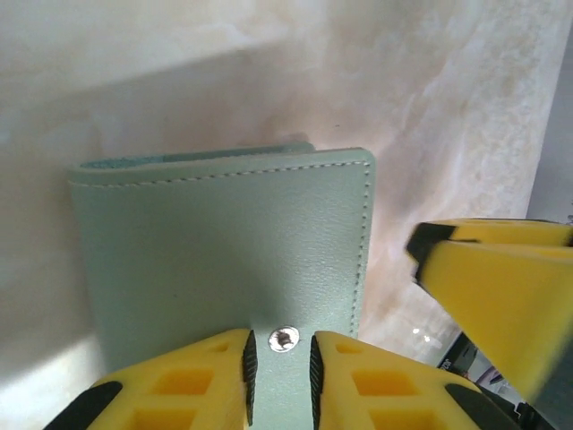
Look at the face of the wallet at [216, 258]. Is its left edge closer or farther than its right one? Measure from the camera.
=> Closer.
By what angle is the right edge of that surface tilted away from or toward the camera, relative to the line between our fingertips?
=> Away from the camera by 24°.
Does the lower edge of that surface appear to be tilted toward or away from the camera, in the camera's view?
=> Away from the camera.
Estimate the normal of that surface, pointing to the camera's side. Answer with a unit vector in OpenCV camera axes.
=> x=0.42, y=0.35, z=-0.84
